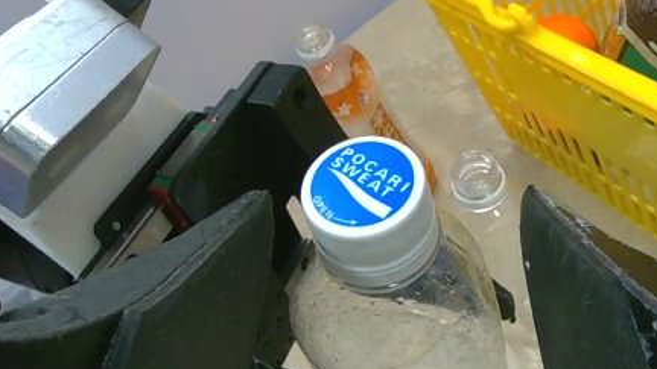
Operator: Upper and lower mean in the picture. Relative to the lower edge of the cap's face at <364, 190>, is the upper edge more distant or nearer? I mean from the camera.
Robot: More distant.
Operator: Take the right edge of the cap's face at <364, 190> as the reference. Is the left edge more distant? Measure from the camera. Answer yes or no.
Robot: Yes.
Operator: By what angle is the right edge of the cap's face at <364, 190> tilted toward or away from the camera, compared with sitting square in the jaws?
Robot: 8° toward.
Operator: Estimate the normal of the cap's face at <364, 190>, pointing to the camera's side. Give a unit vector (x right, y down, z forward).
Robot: (-0.23, -0.56, -0.79)
